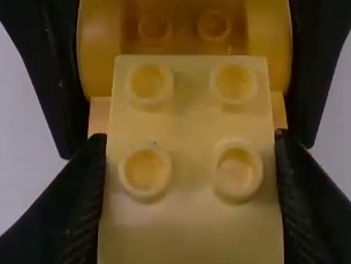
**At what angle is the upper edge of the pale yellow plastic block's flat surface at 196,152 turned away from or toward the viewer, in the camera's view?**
13° away

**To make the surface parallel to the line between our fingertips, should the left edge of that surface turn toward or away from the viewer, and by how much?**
turn it 1° away from the viewer

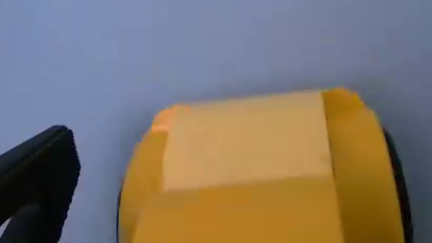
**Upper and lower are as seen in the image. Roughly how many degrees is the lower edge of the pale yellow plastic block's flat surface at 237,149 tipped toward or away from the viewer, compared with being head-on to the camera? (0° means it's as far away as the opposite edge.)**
30° toward

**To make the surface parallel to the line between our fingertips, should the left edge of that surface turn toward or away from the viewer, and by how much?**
turn it 5° toward the viewer

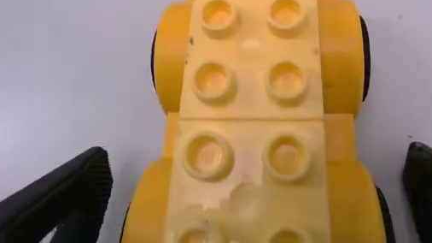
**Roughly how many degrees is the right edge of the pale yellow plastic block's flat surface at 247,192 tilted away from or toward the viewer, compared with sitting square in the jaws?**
4° toward

